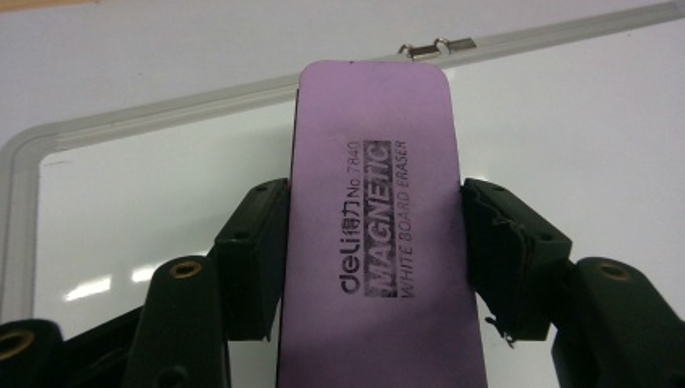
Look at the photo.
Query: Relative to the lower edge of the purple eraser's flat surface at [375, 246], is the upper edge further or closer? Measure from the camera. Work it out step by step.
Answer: Normal (right, down, forward): [0.02, -0.41, -0.91]
Result: Further
